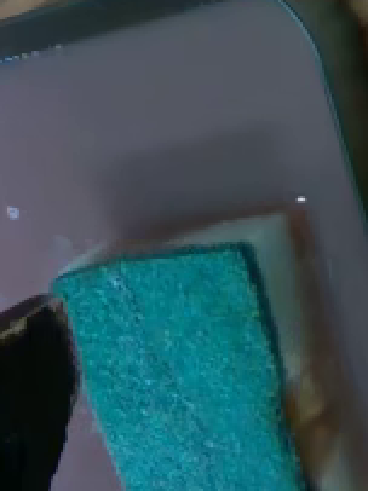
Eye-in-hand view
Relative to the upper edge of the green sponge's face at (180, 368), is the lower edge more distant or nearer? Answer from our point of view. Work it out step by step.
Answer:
Normal (right, down, forward): x=-0.51, y=0.41, z=-0.76
Result: More distant
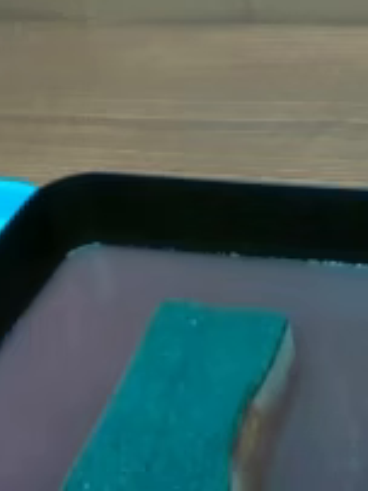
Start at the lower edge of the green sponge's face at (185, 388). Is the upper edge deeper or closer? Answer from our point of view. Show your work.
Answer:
Normal (right, down, forward): x=-0.12, y=-0.79, z=-0.60
Result: Deeper
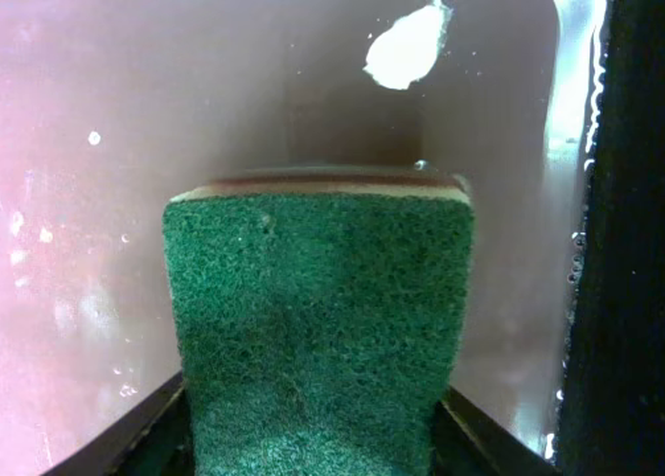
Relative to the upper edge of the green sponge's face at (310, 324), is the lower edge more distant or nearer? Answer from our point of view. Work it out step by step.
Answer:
Normal (right, down, forward): x=-0.05, y=0.24, z=-0.97
Result: More distant
